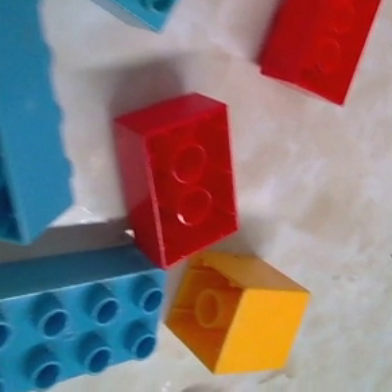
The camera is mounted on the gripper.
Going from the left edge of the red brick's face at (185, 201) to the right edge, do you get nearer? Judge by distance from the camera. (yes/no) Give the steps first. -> Normal (right, down, forward): x=0.51, y=0.36, z=-0.78
Result: no
